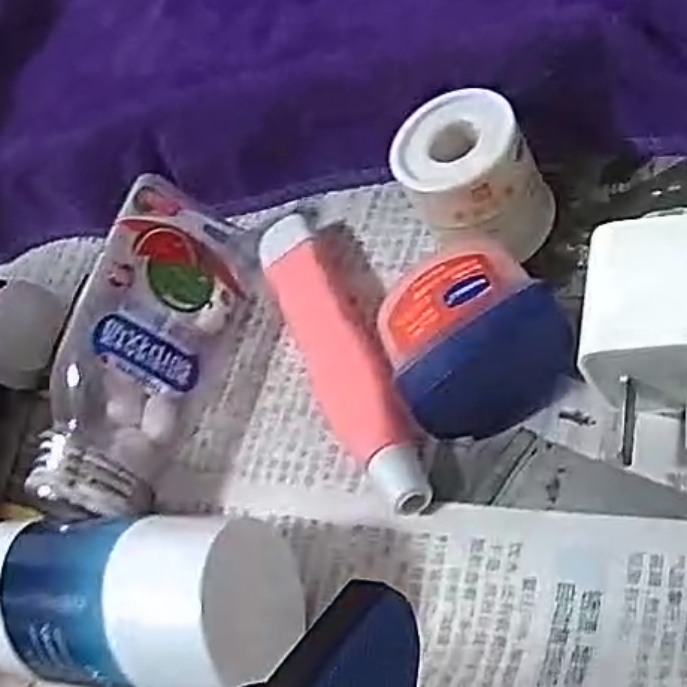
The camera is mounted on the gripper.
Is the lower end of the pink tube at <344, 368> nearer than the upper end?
yes

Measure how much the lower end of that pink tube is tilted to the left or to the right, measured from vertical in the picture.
to the right by 27 deg

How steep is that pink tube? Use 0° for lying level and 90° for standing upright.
1 deg

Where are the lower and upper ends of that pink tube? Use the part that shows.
<421, 511> and <275, 222>

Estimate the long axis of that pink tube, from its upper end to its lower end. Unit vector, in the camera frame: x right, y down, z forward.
[0.35, 0.66, -0.66]

